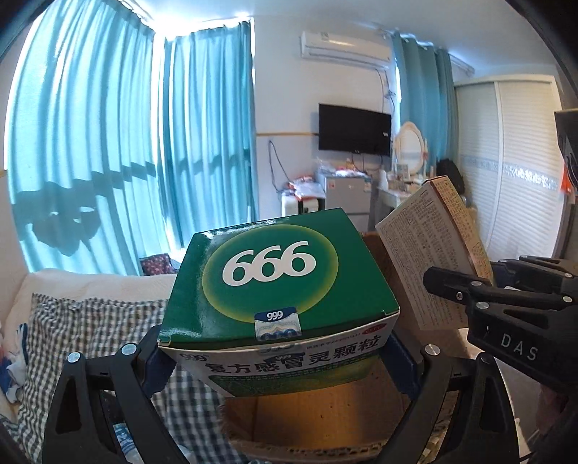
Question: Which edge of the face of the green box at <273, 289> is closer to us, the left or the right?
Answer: right

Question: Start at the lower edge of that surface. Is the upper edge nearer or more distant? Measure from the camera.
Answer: more distant

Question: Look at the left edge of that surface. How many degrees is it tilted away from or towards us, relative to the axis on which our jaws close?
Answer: away by 10 degrees

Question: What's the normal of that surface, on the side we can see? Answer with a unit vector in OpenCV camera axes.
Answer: (-0.13, -0.77, -0.63)

